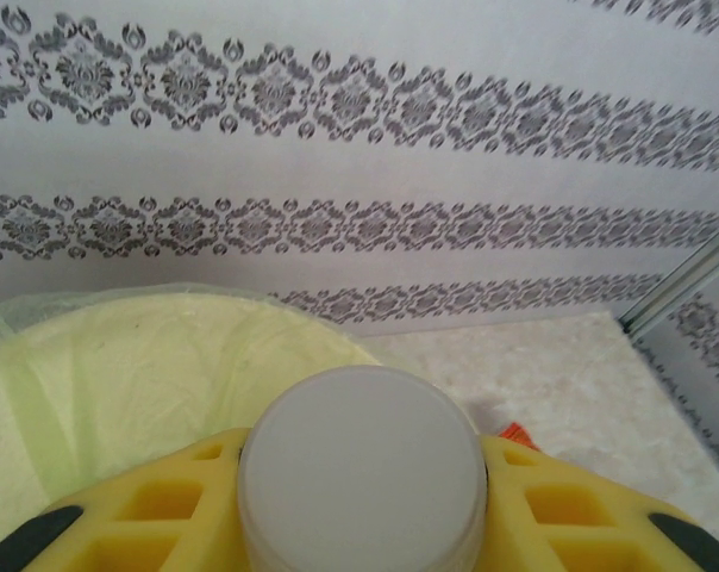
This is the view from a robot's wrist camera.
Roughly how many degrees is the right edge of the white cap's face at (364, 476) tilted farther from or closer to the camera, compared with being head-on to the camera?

Farther by 2°.

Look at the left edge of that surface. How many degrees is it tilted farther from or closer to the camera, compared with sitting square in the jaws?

Closer by 1°.

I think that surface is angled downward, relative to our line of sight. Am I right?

No.

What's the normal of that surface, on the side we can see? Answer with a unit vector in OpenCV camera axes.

x=0.02, y=-0.74, z=-0.68

